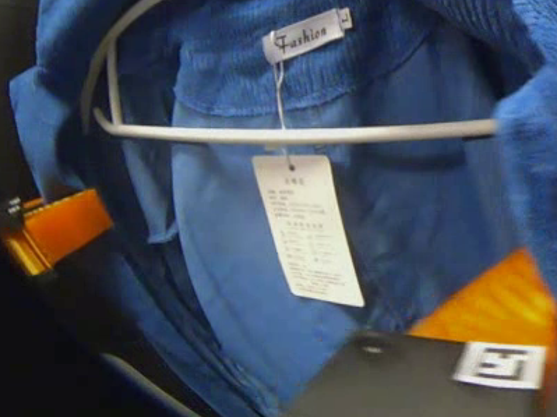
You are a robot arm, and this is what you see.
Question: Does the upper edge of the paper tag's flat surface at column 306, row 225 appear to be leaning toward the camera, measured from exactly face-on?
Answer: yes

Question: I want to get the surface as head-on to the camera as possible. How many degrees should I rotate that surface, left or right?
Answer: turn it right by 36°

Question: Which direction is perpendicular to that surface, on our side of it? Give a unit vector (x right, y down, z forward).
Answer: [-0.61, 0.27, -0.75]

